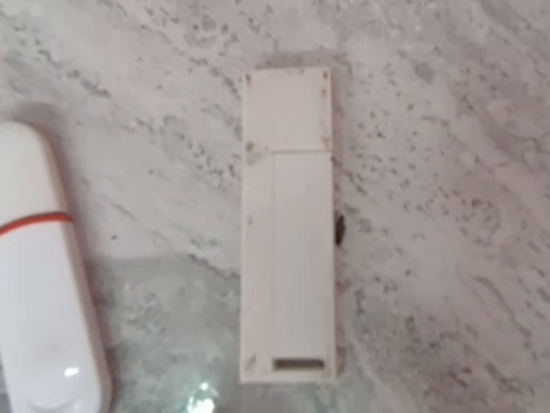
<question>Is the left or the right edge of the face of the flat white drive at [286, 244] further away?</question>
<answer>The left edge</answer>
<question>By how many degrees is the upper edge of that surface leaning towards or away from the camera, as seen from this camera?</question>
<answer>Away from the camera by 5°</answer>
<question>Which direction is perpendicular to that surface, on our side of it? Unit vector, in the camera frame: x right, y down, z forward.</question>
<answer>x=-0.21, y=-0.13, z=-0.97</answer>
